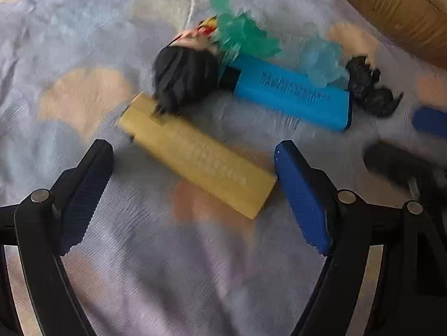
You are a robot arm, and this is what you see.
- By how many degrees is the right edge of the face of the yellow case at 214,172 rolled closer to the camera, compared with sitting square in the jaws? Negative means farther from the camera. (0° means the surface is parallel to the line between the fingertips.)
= 1
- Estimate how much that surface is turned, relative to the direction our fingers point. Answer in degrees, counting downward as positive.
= -42
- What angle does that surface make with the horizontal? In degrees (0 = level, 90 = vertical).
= 9 degrees.
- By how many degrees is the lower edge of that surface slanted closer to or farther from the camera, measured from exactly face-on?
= 6 degrees closer.
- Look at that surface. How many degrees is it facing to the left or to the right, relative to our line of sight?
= 4 degrees right.
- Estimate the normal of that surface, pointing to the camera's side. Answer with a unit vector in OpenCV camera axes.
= [0.11, -0.11, -0.99]
